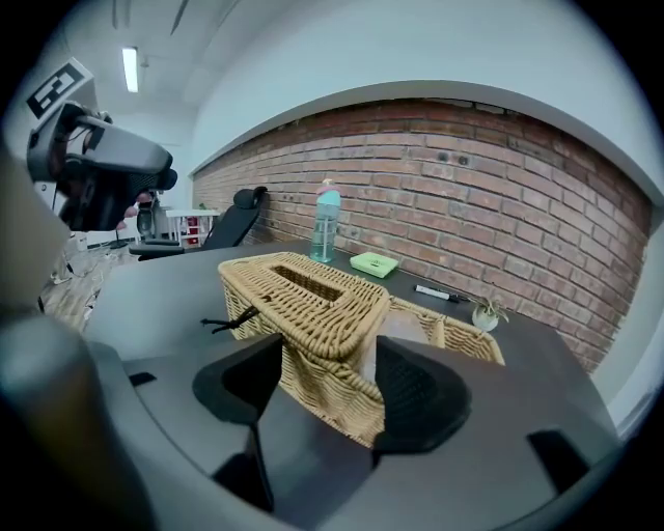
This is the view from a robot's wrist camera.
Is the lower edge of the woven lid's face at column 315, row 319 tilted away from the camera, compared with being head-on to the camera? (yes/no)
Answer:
No
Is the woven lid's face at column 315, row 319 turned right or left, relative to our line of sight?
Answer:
Right
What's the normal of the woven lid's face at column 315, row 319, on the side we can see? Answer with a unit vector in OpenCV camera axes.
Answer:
[0.23, -0.90, -0.38]
